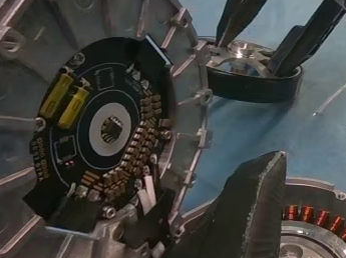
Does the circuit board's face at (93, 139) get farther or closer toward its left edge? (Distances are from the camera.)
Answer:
Closer
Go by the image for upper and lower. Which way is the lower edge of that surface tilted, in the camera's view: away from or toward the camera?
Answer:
Away from the camera
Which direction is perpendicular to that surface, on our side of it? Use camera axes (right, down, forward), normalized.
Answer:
x=0.79, y=0.15, z=-0.59
